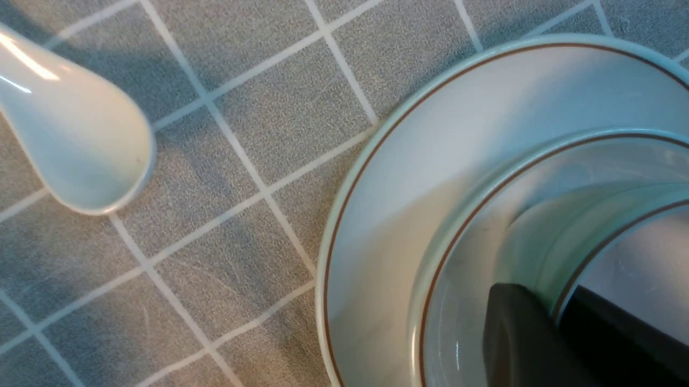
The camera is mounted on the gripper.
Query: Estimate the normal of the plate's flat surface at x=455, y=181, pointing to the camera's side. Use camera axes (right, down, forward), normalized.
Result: [0.14, 0.13, -0.98]
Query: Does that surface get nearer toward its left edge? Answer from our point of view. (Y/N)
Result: Y
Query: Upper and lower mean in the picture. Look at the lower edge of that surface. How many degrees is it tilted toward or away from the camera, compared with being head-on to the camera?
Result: away by 7 deg
